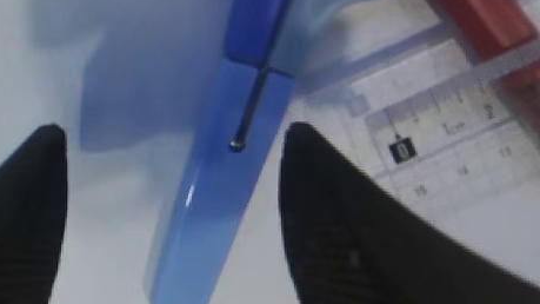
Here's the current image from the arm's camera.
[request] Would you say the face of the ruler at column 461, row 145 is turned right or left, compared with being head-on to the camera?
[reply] right
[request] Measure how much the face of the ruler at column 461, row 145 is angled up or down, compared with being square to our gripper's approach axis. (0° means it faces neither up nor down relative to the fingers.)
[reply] down by 8 degrees
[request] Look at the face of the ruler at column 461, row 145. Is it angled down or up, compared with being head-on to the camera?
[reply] down
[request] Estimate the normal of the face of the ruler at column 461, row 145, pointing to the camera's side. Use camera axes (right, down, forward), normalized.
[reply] (0.27, 0.67, -0.69)
